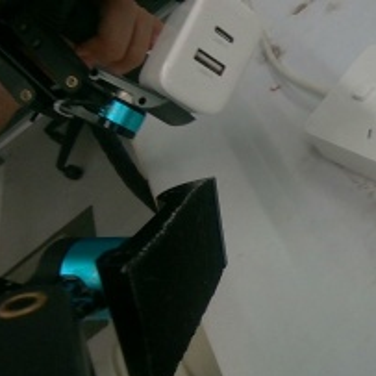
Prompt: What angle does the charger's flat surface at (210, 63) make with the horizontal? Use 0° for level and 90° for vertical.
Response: 66 degrees

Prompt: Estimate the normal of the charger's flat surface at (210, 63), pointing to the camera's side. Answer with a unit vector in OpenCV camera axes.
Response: x=0.14, y=0.11, z=-0.98

